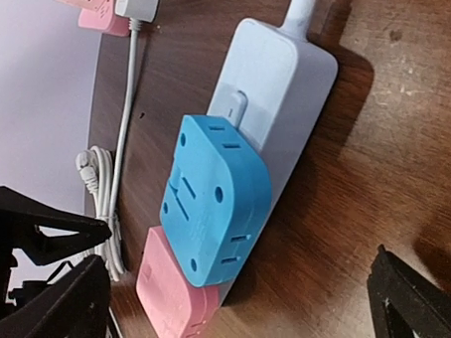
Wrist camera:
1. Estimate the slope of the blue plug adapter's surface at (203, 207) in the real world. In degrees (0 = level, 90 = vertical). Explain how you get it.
Normal (right, down, forward): x=-0.85, y=0.04, z=-0.52
Up: x=-0.83, y=0.04, z=-0.55
Result: 2 degrees
